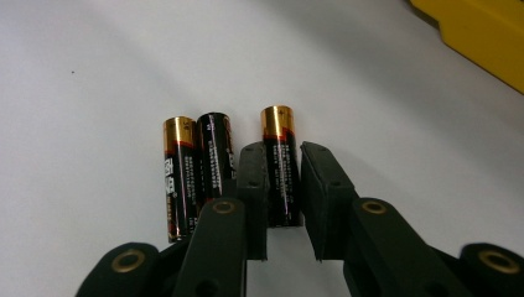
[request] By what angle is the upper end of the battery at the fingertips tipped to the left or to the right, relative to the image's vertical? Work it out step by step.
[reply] Ends: upper (x=277, y=105); lower (x=286, y=226)
Result: 4 degrees left
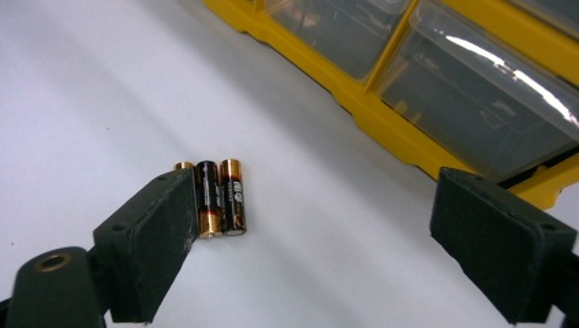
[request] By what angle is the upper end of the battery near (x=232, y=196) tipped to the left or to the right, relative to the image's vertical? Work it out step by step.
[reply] Ends: upper (x=230, y=159); lower (x=235, y=234)
Result: 3 degrees left
